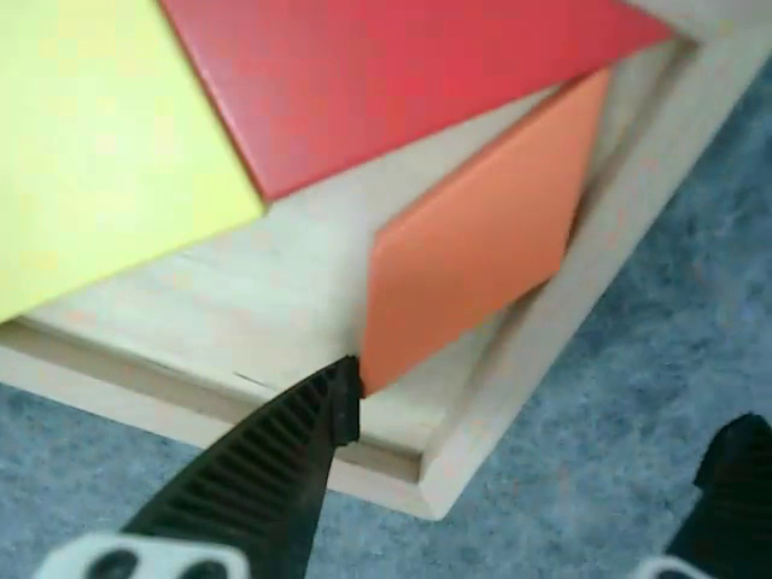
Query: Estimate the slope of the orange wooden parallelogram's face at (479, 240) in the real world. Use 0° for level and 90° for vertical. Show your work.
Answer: Normal (right, down, forward): x=-0.03, y=0.47, z=-0.88
Up: x=-0.04, y=0.45, z=-0.89
Result: 1°.
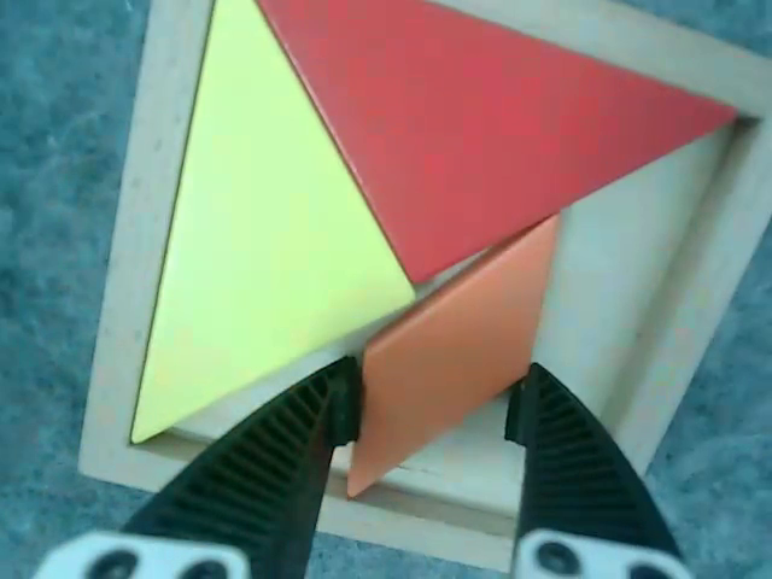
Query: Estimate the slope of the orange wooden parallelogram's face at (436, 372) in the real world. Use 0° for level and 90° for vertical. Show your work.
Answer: Normal (right, down, forward): x=-0.02, y=0.31, z=-0.95
Up: x=-0.02, y=0.27, z=-0.96
Result: 3°.
